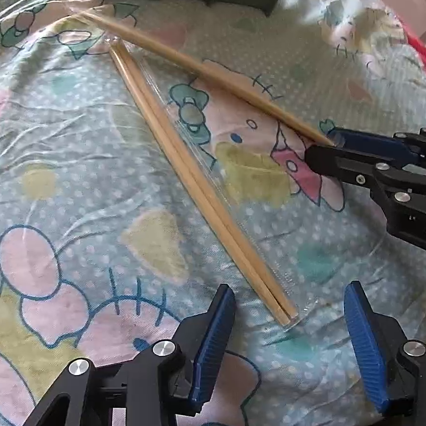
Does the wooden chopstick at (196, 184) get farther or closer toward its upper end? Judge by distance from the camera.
farther
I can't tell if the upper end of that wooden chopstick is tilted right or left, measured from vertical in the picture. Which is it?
left
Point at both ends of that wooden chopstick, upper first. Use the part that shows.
(113, 42) and (291, 321)
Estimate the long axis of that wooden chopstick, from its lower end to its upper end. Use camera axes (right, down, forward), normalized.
x=-0.54, y=-0.81, z=0.23
